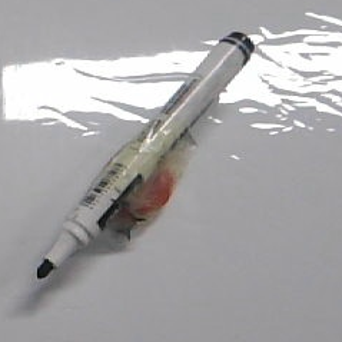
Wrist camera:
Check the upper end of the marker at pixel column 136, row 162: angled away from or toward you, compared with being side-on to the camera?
away

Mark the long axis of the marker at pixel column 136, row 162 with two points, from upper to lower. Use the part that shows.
column 246, row 35 and column 37, row 276

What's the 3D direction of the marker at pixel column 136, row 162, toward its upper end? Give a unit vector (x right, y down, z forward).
x=0.55, y=-0.68, z=0.47

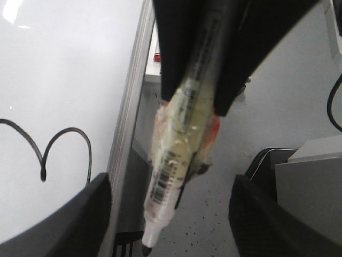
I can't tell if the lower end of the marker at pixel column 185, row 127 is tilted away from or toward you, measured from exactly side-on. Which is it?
away

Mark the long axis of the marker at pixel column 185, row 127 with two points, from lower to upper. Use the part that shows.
column 147, row 256 and column 223, row 0

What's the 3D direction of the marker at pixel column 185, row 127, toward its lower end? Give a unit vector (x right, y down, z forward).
x=-0.25, y=0.89, z=0.39

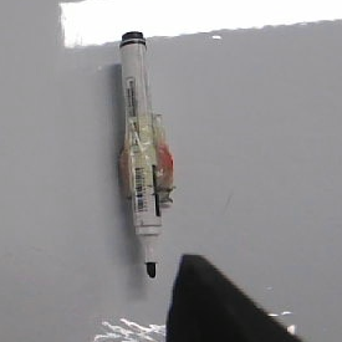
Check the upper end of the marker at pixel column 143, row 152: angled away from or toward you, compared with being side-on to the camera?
away

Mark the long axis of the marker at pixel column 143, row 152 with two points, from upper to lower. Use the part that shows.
column 133, row 31 and column 153, row 277

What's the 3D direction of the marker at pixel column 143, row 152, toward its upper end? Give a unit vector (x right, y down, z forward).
x=-0.08, y=-0.98, z=0.16

